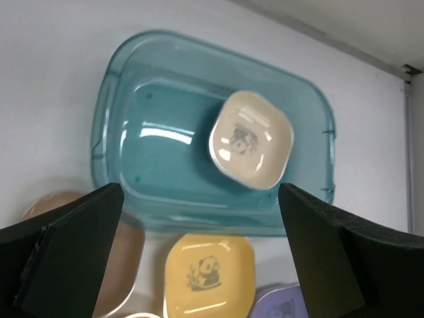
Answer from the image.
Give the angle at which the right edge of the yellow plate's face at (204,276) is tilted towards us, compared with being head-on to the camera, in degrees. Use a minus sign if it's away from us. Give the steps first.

Normal (right, down, forward): (0.41, -0.12, -0.90)
Result: -24

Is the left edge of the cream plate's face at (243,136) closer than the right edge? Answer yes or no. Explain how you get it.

Normal (right, down, forward): (0.38, -0.02, -0.93)
Result: yes

